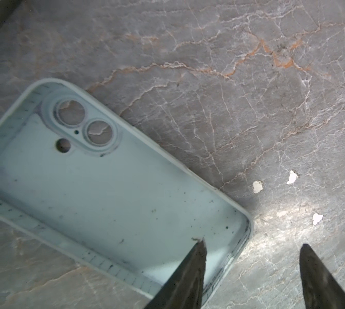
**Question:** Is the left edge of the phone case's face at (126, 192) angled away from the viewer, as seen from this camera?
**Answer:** Yes.

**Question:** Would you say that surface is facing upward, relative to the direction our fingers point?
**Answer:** Yes.

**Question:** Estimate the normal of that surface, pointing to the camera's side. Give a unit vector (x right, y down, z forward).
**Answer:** (-0.19, 0.04, -0.98)

